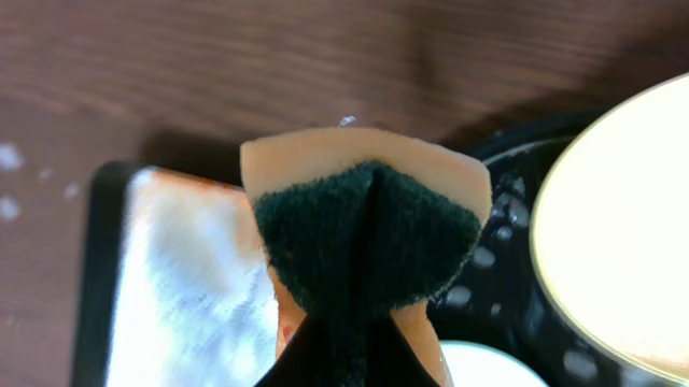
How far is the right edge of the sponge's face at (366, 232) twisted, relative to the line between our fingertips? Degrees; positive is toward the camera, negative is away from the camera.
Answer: -8
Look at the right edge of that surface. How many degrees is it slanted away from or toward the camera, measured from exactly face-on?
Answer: away by 12 degrees
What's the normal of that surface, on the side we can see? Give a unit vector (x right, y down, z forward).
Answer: x=0.14, y=-0.12, z=-0.98
